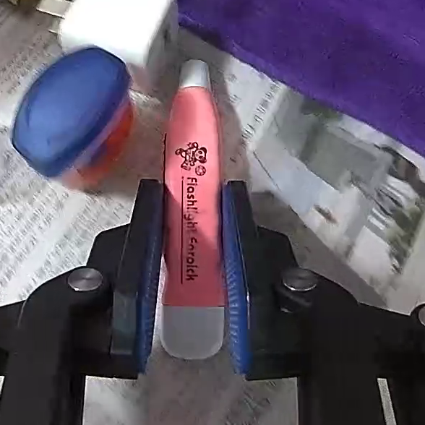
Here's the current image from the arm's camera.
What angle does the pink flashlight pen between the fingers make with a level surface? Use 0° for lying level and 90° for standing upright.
2 deg
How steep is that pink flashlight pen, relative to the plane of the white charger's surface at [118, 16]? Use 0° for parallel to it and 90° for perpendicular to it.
6 deg
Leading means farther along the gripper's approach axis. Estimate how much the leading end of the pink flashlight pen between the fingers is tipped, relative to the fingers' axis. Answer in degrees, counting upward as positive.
42
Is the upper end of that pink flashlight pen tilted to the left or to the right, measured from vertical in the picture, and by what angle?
Right by 1 deg
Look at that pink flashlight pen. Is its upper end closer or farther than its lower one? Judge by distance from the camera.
Farther
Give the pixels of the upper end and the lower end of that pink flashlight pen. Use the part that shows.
[195, 60] and [191, 360]
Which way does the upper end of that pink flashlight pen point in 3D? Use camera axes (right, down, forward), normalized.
[-0.01, -0.96, 0.28]
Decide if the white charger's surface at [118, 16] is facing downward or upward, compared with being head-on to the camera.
Up
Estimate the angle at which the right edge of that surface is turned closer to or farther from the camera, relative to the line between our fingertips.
Closer by 2 deg
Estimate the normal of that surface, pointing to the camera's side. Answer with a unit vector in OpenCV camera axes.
[0.01, -0.18, -0.98]
